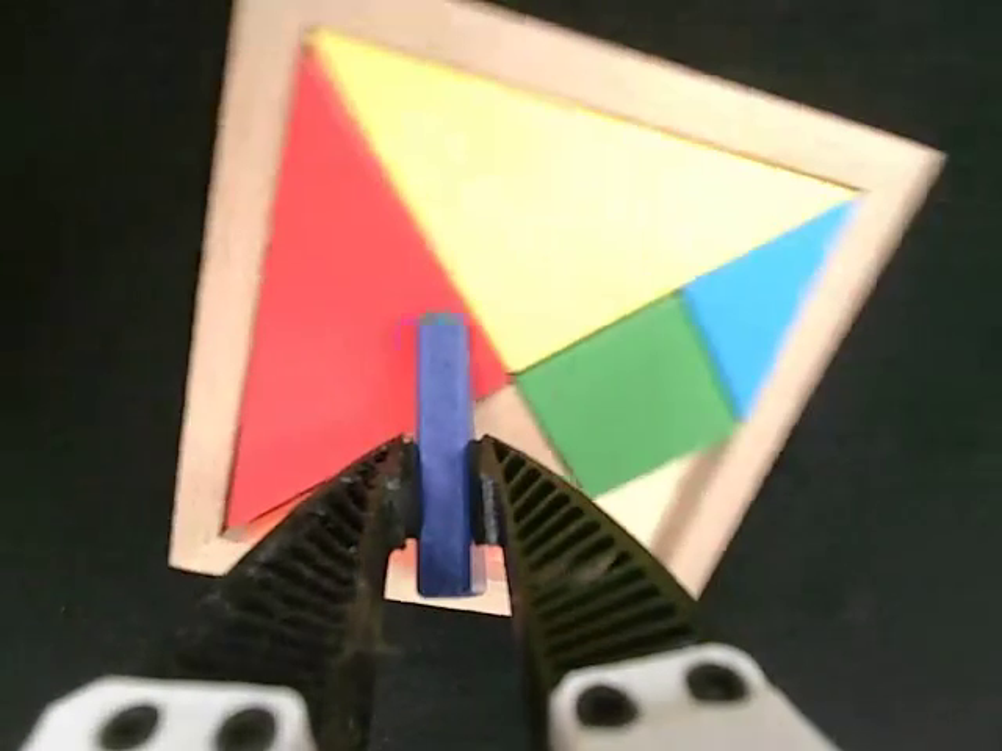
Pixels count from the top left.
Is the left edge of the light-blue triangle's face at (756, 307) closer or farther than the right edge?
Closer.

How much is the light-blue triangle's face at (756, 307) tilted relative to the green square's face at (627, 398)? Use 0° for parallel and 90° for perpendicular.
4°.

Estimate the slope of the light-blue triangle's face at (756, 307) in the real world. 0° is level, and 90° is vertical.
4°.

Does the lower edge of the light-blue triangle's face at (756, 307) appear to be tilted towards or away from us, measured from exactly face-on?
Away.

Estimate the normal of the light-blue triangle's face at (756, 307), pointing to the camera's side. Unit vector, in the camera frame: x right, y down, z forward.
x=0.16, y=0.41, z=-0.90

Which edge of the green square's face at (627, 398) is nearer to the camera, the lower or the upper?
Upper.

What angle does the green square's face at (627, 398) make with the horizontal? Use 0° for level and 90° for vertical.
4°.

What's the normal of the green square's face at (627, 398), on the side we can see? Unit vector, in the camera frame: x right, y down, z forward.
x=0.08, y=0.41, z=-0.91

